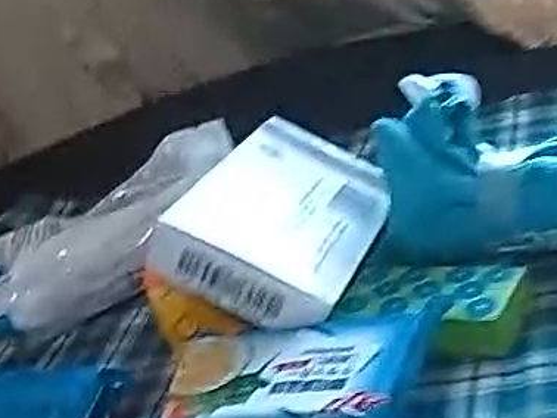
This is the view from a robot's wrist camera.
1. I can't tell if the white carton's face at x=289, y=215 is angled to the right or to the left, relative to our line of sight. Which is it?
right
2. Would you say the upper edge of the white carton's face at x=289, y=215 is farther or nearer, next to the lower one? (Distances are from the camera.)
farther
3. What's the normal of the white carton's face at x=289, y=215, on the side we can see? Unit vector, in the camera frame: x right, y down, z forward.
x=0.32, y=-0.80, z=-0.50
